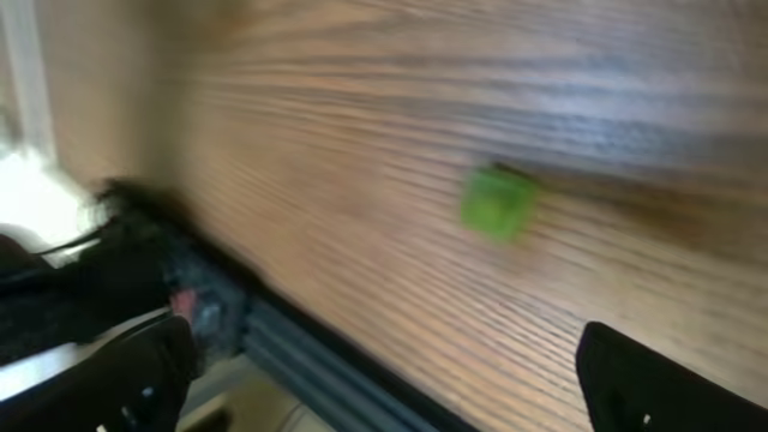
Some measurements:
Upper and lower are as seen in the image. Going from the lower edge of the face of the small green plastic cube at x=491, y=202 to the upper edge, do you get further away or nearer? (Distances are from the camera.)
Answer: Further away.
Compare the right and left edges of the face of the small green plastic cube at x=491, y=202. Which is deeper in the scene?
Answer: The left edge.
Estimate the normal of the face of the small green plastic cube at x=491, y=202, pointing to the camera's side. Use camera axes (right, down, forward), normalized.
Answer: (-0.43, -0.14, -0.89)
